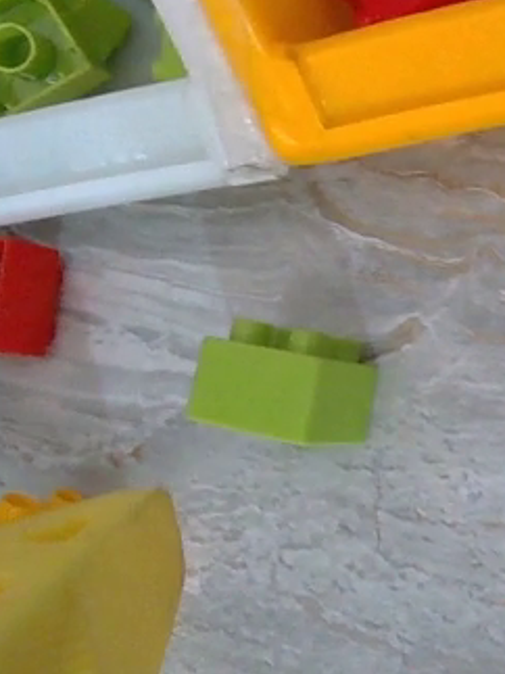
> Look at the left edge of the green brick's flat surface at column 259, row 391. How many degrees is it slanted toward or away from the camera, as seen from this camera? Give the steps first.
Normal (right, down, forward): x=-0.55, y=-0.10, z=-0.83
Result: Away by 33°.
